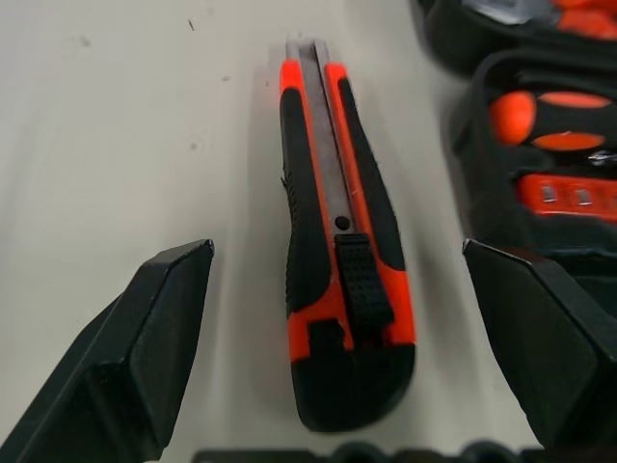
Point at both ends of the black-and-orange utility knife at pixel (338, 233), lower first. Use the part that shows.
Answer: (368, 428) and (307, 40)
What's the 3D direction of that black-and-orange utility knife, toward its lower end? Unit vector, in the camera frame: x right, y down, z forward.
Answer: (0.10, 0.86, -0.50)
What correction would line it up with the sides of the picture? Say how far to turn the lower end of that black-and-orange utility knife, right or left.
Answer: Turn it 9 degrees left
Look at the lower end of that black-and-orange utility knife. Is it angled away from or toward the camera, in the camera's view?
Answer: Toward
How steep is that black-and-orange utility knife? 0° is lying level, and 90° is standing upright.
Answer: 4 degrees
